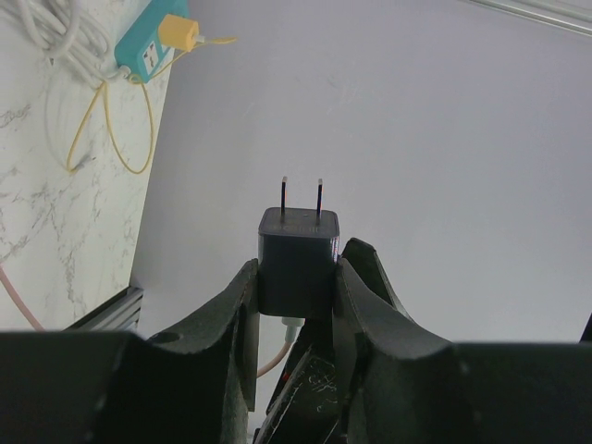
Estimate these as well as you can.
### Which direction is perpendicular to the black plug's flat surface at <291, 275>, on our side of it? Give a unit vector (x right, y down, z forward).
(0.00, 0.33, -0.94)

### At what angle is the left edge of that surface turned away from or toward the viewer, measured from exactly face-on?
0 degrees

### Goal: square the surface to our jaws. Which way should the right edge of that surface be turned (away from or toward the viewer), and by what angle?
turn it toward the viewer by 1 degree

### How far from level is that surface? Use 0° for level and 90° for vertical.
84 degrees

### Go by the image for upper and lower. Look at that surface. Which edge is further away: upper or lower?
lower

